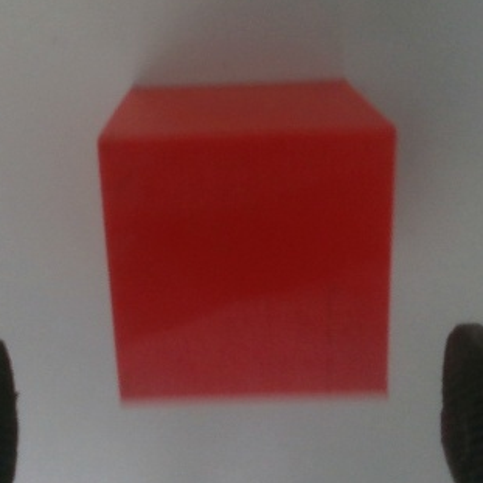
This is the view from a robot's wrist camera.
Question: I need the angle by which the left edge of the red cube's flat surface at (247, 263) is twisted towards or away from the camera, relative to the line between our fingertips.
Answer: 1 deg towards the camera.

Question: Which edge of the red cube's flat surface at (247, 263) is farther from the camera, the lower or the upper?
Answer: The lower edge.

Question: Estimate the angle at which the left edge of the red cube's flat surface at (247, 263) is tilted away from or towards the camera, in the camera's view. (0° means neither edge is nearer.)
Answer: 4 deg towards the camera.

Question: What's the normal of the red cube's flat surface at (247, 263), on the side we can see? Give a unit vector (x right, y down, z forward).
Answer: [0.05, 0.32, -0.95]

